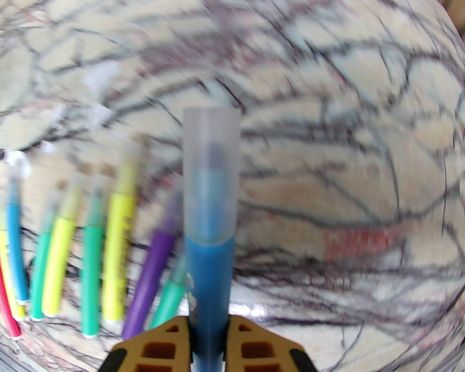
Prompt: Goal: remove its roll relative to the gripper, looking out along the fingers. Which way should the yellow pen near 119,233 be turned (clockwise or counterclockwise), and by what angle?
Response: Turn it 11° counterclockwise

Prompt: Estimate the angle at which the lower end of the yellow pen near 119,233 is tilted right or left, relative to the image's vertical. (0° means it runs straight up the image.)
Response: 7° left

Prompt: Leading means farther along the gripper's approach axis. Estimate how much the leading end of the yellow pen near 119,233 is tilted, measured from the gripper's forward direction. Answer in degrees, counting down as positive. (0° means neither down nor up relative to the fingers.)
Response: -57

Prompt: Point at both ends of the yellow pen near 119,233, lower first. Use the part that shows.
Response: 112,324 and 134,140

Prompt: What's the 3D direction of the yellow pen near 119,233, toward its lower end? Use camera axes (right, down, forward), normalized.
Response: [-0.14, 0.98, -0.11]

